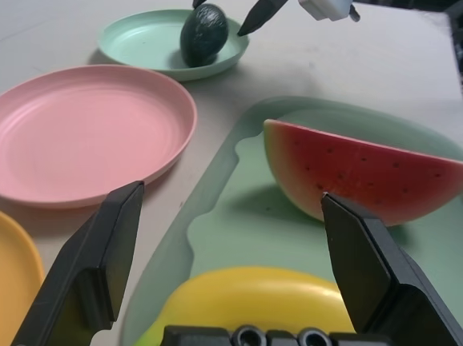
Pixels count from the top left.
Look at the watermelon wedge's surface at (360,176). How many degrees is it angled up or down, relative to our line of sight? 22° down
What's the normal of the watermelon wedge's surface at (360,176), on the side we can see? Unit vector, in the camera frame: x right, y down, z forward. [-0.22, 0.37, -0.90]
